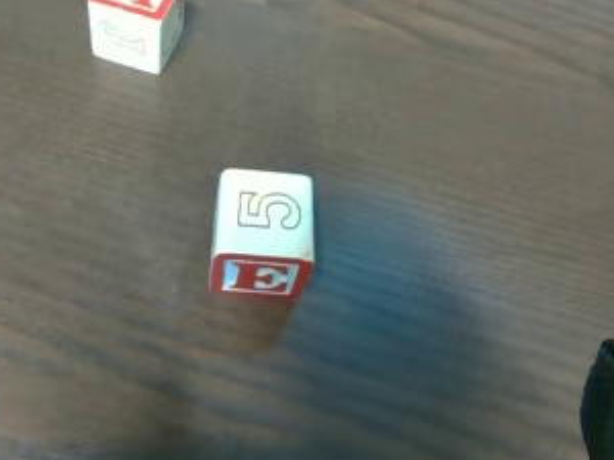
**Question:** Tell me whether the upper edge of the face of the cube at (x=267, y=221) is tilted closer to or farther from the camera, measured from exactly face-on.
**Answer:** farther from the camera

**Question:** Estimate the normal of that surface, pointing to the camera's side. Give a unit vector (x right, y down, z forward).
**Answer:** x=0.17, y=-0.48, z=-0.86

